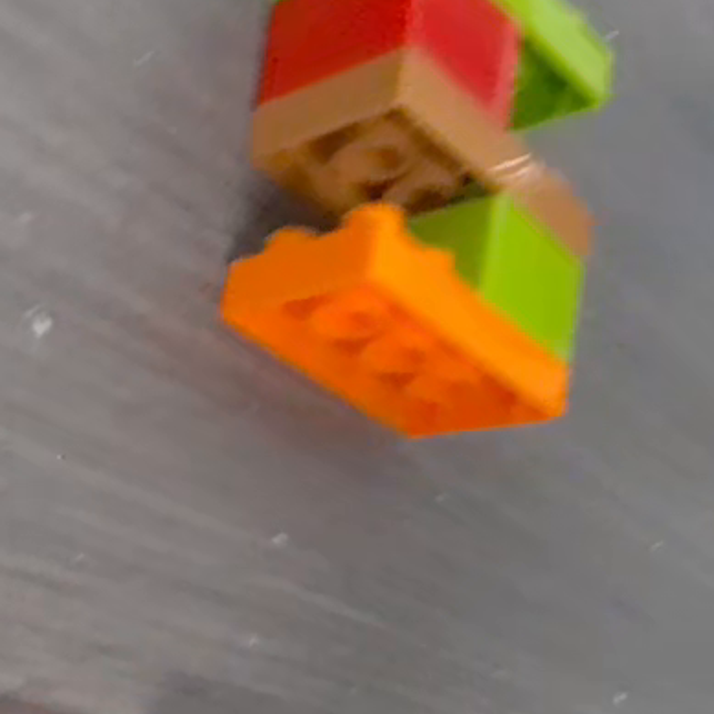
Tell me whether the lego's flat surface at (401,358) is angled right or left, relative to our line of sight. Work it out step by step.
Normal (right, down, forward): x=-0.12, y=0.91, z=-0.40
Result: left

